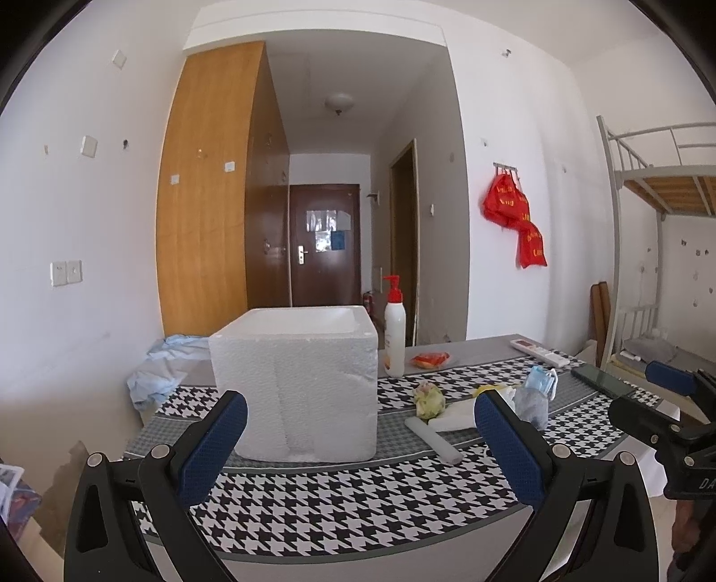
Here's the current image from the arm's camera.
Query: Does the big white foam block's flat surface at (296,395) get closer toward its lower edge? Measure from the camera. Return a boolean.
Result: false
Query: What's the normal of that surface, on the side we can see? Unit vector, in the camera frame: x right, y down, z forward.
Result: x=0.08, y=0.13, z=-0.99
